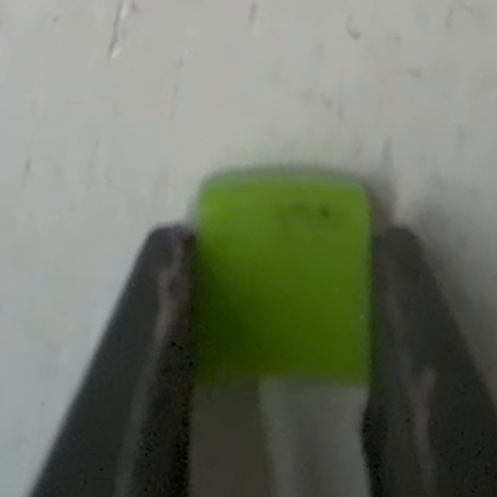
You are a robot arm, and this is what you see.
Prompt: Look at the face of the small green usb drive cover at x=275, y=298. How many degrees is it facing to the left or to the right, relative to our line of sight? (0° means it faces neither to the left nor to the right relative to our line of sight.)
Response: To the left by 2 degrees

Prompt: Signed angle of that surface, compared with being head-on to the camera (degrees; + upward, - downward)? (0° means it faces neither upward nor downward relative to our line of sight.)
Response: -18

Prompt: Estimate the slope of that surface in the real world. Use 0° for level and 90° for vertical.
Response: 5 degrees

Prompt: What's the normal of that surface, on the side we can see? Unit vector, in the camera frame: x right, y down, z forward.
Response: (-0.05, 0.26, -0.96)

